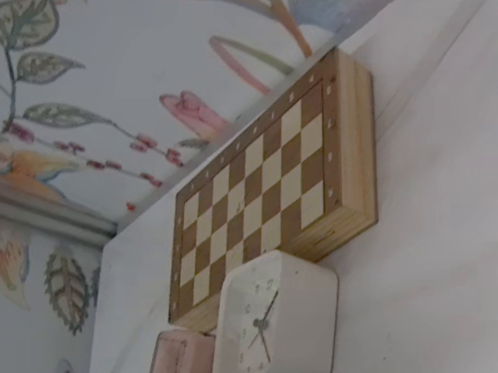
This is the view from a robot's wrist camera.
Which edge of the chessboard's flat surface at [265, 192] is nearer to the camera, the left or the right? the right edge
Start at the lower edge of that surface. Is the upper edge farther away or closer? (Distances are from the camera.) farther away
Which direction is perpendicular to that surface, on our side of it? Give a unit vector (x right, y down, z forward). (-0.87, -0.34, -0.37)
